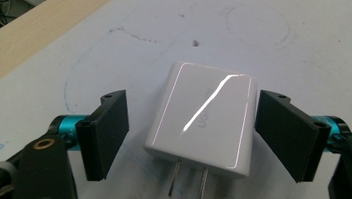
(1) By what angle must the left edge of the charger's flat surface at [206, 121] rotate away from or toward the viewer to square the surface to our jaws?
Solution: turn it toward the viewer by 2°
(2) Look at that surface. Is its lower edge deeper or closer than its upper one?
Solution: closer
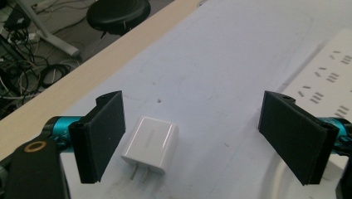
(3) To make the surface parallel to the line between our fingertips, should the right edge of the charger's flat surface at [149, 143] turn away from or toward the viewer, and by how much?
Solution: turn it away from the viewer by 4°
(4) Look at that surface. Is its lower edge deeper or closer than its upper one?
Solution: closer
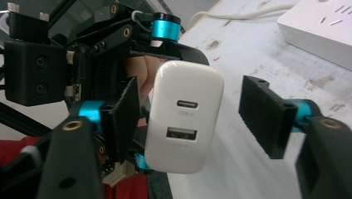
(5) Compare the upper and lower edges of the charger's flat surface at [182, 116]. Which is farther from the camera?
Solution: lower
